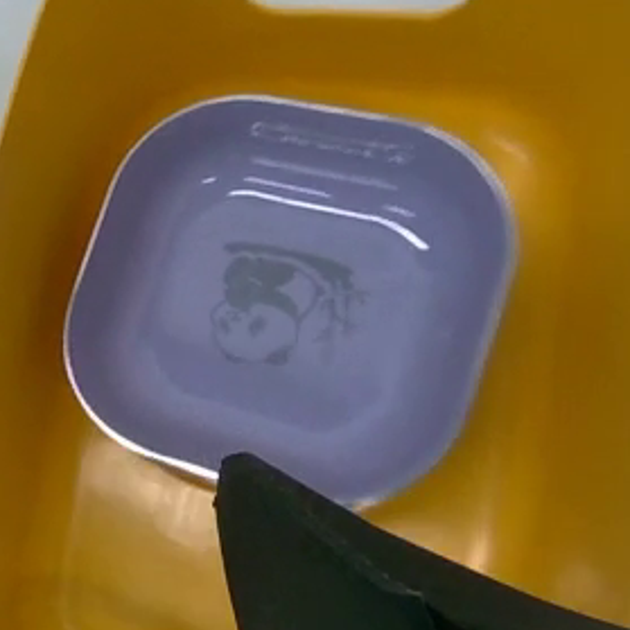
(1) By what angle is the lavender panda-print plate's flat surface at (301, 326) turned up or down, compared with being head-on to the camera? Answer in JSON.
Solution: {"direction": "up", "degrees": 11}
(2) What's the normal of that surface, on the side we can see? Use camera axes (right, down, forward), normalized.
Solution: [-0.01, -0.21, -0.98]
